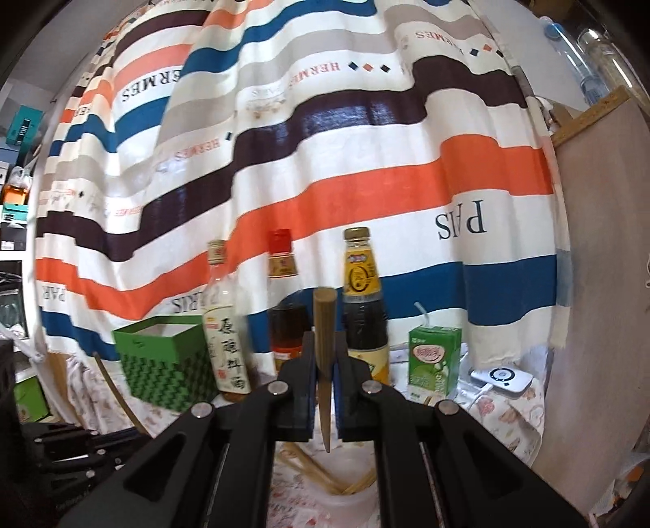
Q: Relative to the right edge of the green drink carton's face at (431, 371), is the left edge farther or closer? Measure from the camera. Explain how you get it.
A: Normal (right, down, forward): (-0.76, 0.07, -0.64)
Result: farther
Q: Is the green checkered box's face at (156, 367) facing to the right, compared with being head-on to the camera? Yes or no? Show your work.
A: Normal (right, down, forward): (-0.13, 0.06, -0.99)
Result: no
